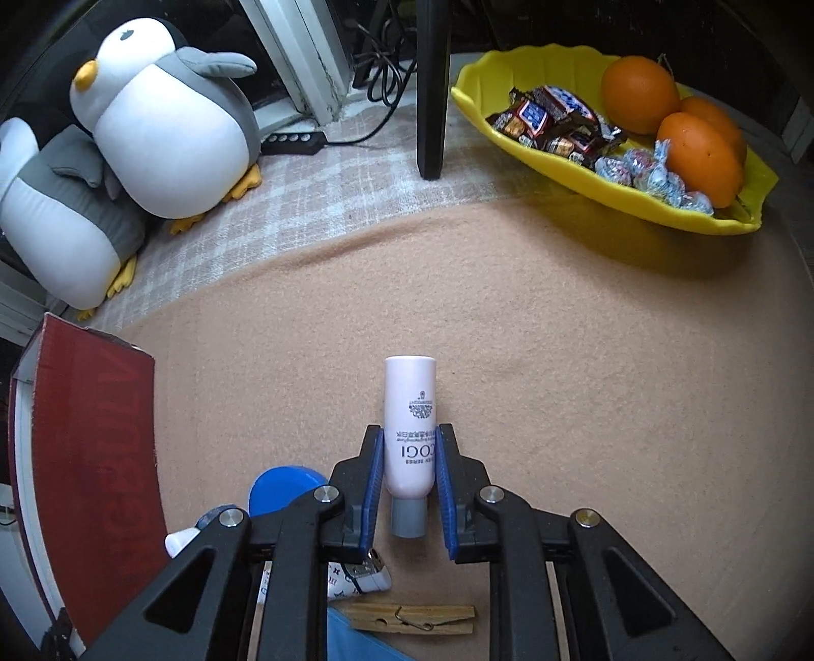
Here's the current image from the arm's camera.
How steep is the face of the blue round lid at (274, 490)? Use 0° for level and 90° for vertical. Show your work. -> Normal (right, down, forward): (-0.17, -0.40, -0.90)
Up: (-0.17, -0.34, -0.93)
Result: 4 degrees
